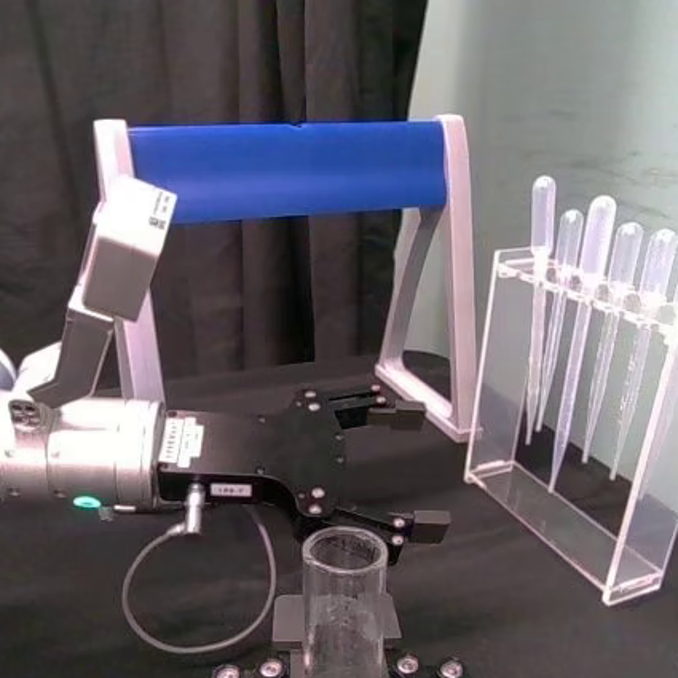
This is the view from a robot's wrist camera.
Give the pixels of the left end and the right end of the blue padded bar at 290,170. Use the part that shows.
133,178 and 447,164
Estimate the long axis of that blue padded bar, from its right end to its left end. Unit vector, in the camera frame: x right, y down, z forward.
(-0.91, 0.12, -0.39)
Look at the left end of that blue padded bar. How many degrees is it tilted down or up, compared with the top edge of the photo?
3° down
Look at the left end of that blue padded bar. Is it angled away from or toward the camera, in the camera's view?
toward the camera
